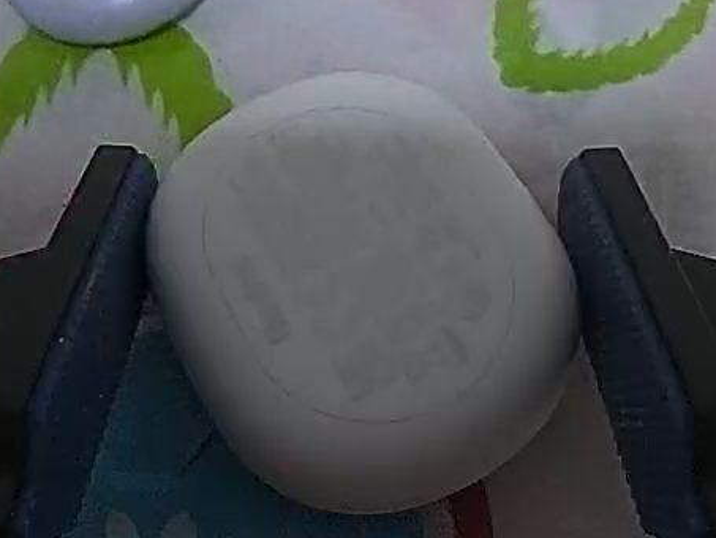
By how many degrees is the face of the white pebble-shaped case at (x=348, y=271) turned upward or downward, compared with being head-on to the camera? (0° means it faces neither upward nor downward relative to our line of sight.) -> Up by 19°.
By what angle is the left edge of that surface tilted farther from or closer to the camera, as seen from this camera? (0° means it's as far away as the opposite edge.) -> Farther by 3°.
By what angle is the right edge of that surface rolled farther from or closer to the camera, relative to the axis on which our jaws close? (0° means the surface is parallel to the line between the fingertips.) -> Closer by 3°.
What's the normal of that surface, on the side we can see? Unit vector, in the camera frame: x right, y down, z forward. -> [-0.05, -0.33, -0.94]
